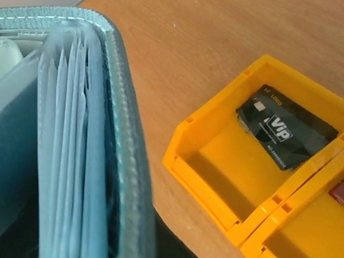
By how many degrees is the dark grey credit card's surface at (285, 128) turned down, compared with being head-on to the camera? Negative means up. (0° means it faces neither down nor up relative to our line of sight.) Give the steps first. Normal (right, down, forward): (-0.15, -0.36, -0.92)
Result: -22
